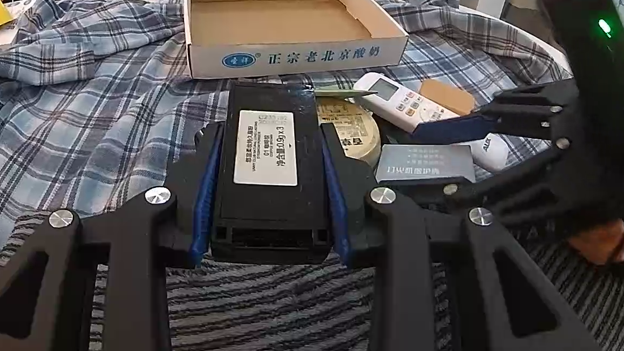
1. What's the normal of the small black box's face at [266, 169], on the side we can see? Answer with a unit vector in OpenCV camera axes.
x=0.15, y=-0.55, z=-0.82
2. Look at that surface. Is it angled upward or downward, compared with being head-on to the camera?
Up.
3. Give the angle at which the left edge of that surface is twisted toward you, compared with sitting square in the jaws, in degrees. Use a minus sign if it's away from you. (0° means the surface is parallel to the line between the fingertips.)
3
